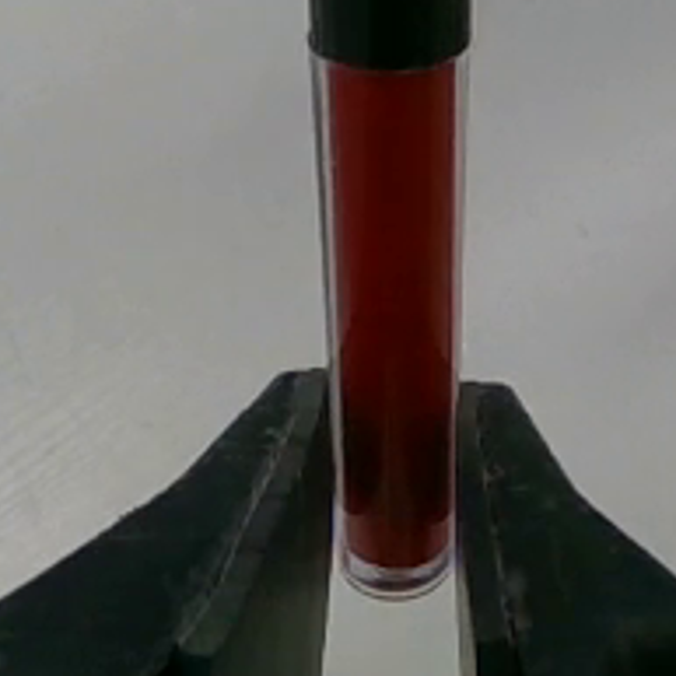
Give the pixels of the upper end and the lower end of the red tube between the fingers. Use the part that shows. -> (390, 60) and (402, 597)
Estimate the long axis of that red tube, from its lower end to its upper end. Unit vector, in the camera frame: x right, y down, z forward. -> (-0.04, -0.78, -0.63)
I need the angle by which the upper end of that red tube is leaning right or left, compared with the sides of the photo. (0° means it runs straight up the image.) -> 1 degree left.
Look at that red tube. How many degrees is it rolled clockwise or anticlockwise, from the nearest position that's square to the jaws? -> 0 degrees.
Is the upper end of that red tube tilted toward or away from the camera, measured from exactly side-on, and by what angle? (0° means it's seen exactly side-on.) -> 40 degrees toward the camera.
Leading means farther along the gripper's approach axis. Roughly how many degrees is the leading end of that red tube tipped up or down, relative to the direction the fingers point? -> 75 degrees up.
